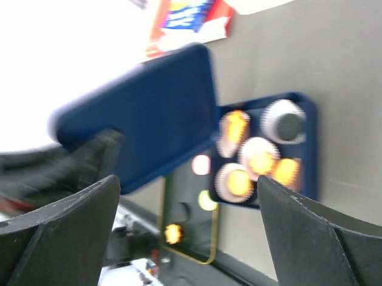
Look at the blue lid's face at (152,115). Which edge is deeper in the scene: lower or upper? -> the lower edge
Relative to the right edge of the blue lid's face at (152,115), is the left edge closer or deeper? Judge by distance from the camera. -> closer
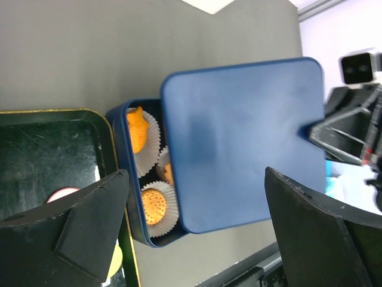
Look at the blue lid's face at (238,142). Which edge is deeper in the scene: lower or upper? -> the lower edge
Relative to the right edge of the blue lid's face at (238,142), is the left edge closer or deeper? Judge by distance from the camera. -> closer
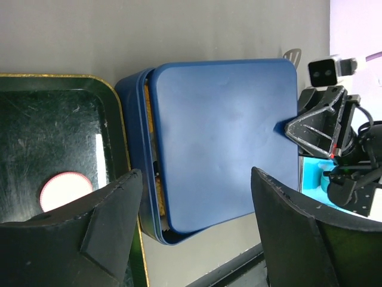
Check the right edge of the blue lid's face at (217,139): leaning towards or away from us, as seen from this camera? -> away from us
